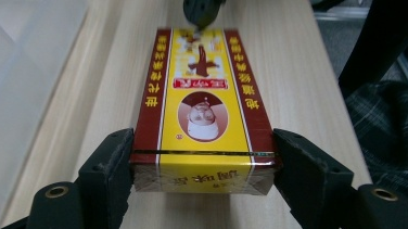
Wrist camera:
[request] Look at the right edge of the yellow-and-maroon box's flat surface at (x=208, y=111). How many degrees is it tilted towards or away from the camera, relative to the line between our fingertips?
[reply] 0°
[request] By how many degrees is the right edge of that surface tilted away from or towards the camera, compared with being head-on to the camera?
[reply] away by 7°
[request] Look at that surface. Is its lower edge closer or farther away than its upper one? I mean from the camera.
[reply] closer
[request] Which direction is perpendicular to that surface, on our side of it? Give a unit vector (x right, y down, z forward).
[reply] (0.07, -0.70, -0.71)
